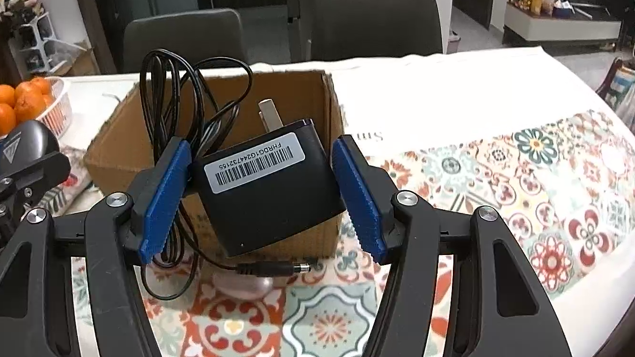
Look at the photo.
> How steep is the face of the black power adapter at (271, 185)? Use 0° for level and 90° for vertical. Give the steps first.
Normal (right, down, forward): [0.23, -0.17, -0.96]
Up: [-0.01, -0.65, -0.76]
Result: 33°
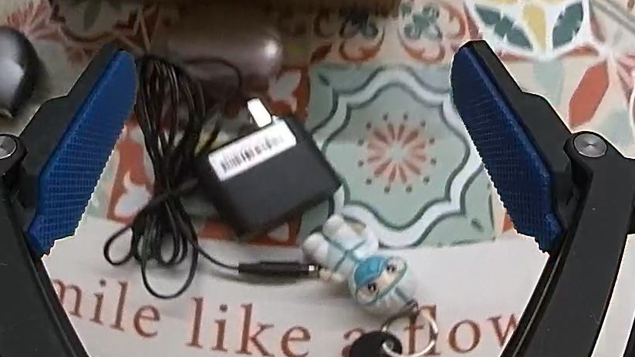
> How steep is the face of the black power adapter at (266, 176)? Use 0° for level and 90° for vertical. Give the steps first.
Normal (right, down, forward): [0.16, -0.24, -0.96]
Up: [0.00, -0.27, -0.96]
Result: 10°
